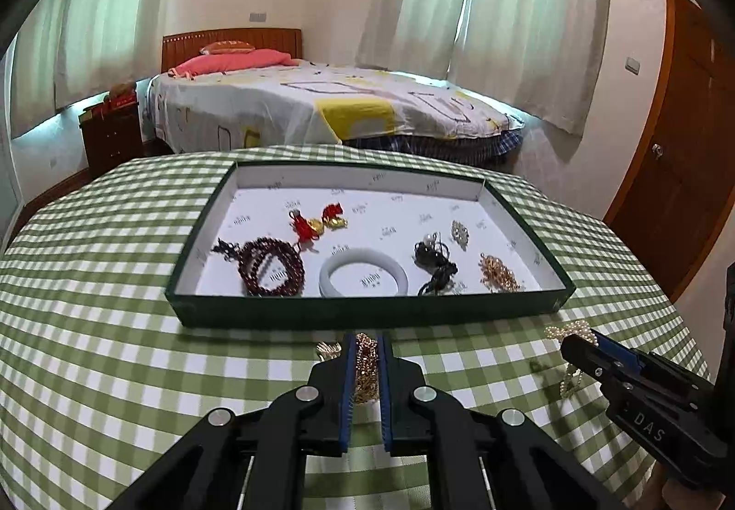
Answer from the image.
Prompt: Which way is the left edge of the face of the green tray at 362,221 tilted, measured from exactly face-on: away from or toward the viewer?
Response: Toward.

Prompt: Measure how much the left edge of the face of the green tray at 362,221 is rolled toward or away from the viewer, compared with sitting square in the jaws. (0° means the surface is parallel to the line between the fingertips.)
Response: 8° toward.

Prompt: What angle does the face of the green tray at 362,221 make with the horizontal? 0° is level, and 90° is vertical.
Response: 0°.

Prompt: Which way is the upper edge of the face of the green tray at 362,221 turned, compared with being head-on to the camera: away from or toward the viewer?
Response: Away.

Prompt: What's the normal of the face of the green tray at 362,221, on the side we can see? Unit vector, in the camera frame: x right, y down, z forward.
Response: (0.15, -0.76, -0.64)

